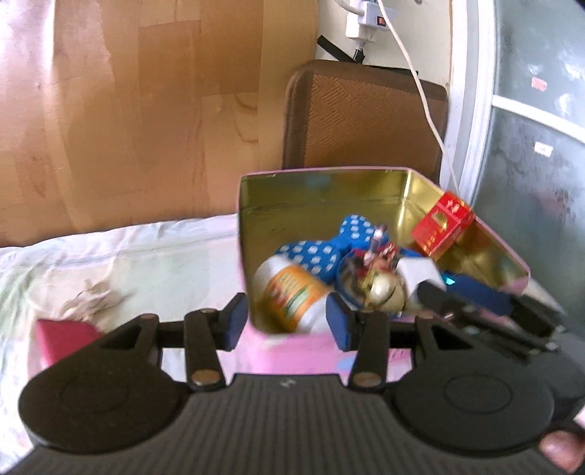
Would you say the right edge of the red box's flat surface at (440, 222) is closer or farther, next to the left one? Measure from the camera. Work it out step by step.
Normal (right, down, forward): [-0.78, -0.38, -0.50]
Result: closer
